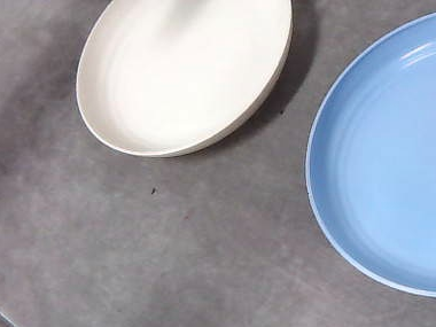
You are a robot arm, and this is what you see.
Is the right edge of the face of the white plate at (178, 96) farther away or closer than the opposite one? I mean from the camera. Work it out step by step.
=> Normal (right, down, forward): (-0.51, -0.49, -0.71)
Result: closer
